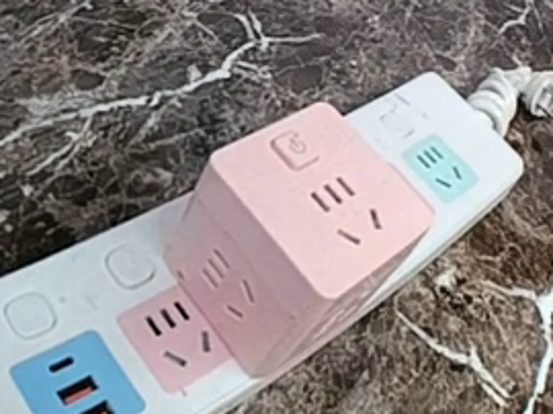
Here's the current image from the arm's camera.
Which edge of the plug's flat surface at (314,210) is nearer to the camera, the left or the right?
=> The left edge
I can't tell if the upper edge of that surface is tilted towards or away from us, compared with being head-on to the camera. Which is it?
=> Away from us
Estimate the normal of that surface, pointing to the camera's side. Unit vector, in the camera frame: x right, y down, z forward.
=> x=0.33, y=-0.57, z=-0.75
